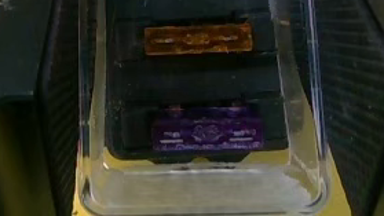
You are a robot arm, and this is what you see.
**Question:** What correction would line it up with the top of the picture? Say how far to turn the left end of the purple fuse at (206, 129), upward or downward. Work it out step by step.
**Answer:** Ends: left (152, 128); right (262, 130)
Result: turn it 1° down

